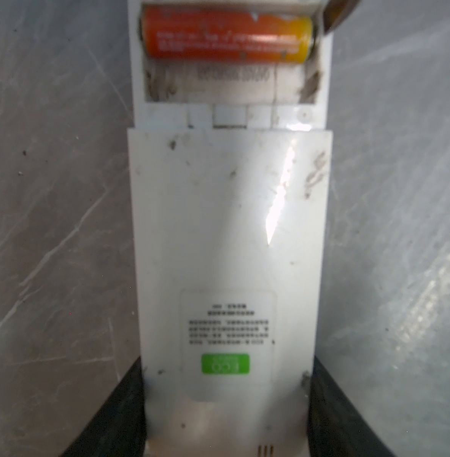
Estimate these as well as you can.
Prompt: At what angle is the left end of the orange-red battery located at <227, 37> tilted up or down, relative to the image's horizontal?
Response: 2 deg up.

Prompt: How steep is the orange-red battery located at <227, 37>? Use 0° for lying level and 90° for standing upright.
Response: 20 deg.

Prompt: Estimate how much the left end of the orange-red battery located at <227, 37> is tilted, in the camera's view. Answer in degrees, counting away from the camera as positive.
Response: -1

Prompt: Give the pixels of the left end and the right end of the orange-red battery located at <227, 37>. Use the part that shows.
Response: <141, 33> and <313, 41>

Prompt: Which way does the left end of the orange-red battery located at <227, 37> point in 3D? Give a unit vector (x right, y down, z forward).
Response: [-1.00, -0.02, -0.02]

